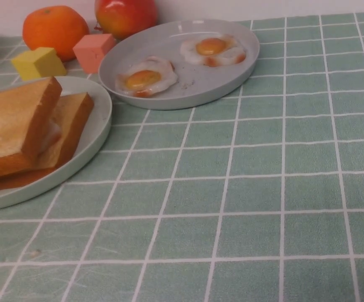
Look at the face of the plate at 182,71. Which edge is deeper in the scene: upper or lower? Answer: Upper
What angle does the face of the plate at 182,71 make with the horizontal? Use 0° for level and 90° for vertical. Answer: 4 degrees
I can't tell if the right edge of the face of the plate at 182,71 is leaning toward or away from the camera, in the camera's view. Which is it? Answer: Toward
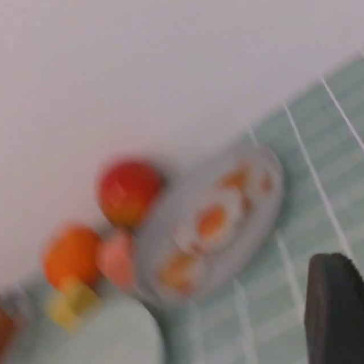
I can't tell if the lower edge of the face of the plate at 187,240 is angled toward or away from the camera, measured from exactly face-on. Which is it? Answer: Toward
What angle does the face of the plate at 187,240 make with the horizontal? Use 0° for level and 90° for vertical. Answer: 2 degrees
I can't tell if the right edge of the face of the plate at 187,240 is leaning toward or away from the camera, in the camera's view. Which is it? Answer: Toward
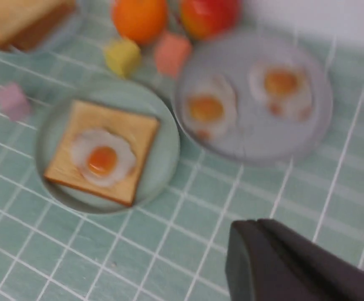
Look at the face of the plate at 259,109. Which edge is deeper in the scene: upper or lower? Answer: Upper
